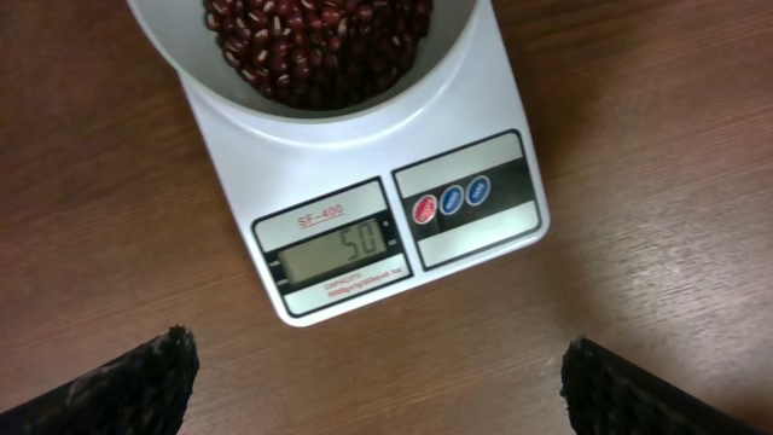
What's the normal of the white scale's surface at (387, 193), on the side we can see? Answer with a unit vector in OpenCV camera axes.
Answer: x=0.11, y=0.18, z=-0.98
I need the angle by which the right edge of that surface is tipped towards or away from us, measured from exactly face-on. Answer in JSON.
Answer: {"direction": "away", "degrees": 6}
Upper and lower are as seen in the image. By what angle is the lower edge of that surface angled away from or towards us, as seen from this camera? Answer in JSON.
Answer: {"direction": "away", "degrees": 7}
